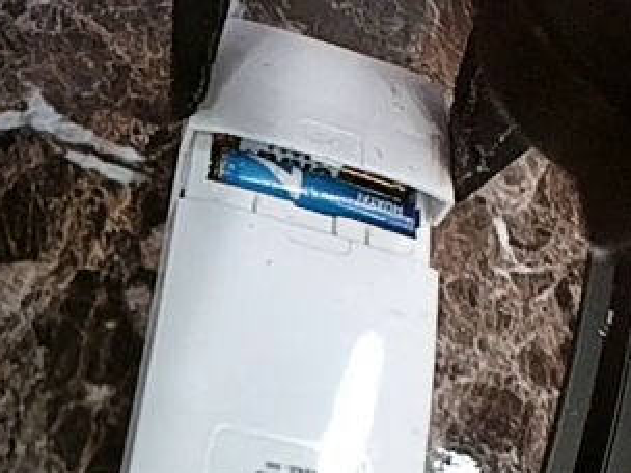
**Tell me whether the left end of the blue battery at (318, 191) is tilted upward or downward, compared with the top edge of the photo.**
Up

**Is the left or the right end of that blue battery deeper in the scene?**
Right

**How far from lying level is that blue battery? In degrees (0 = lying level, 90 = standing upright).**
1 deg

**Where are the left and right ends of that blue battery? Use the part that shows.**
(216, 162) and (418, 225)

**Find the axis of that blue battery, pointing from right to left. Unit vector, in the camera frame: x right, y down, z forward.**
(-0.93, -0.26, -0.27)

